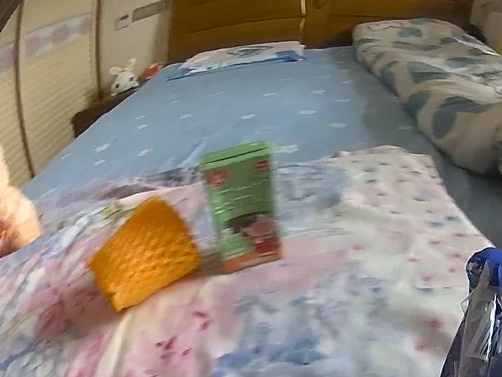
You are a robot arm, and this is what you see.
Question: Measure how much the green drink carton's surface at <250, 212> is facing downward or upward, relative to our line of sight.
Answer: downward by 26°

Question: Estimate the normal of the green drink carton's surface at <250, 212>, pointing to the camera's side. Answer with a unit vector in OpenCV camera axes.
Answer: [0.11, 0.38, -0.92]

